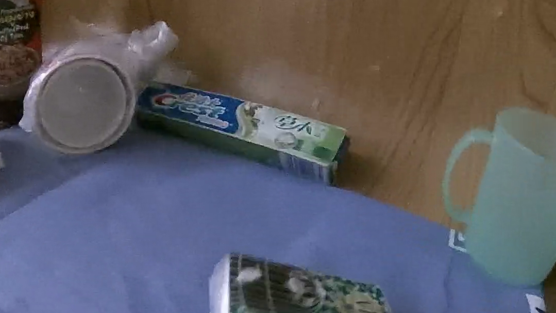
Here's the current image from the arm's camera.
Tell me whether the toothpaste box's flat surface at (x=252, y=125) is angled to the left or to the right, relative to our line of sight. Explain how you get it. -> Normal (right, down, forward): x=-0.08, y=-0.64, z=-0.77
Result: left
